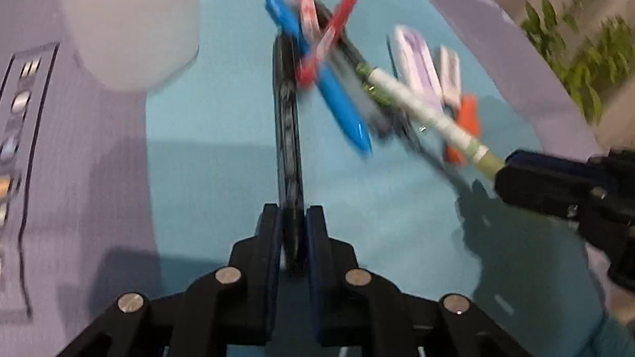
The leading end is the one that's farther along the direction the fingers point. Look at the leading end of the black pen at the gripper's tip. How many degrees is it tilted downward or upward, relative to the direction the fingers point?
43° upward.
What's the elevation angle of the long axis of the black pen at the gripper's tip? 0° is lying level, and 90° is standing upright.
2°.
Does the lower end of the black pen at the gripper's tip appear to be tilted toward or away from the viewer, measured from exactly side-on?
Toward the viewer.
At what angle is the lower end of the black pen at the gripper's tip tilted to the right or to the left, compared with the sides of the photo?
4° to the right.
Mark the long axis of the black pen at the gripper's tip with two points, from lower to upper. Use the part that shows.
<297, 273> and <282, 33>
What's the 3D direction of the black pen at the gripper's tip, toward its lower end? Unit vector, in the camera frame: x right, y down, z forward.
x=0.10, y=0.91, z=-0.40
